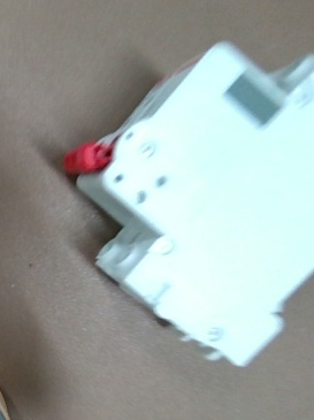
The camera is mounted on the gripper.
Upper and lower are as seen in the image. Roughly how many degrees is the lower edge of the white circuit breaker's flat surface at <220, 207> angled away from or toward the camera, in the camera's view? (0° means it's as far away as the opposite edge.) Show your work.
Normal (right, down, forward): x=0.35, y=0.04, z=-0.94
Result: 3 degrees away
